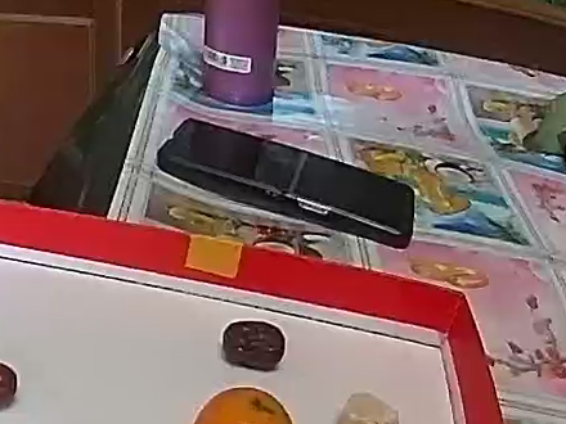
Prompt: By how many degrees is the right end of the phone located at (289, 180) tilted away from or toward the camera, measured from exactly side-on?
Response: 5° toward the camera

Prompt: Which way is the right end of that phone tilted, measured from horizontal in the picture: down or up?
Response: down

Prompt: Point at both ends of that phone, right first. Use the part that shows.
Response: (414, 222) and (160, 142)

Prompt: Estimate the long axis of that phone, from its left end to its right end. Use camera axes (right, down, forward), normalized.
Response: [0.96, 0.28, -0.09]

